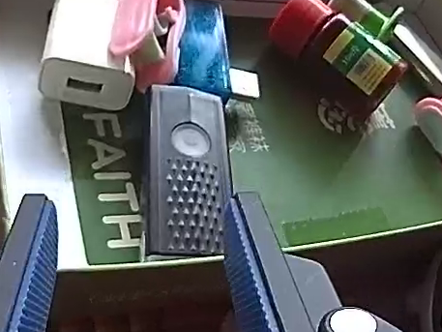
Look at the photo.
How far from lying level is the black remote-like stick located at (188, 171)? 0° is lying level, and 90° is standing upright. 2°
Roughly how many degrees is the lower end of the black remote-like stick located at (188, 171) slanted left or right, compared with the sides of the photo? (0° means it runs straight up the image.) 2° left
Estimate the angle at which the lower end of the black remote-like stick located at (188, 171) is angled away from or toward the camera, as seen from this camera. 39° toward
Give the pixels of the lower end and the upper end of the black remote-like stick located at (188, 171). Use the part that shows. (184, 257) and (192, 86)
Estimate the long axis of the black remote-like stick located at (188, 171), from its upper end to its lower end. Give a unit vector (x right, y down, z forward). x=0.01, y=0.78, z=-0.63
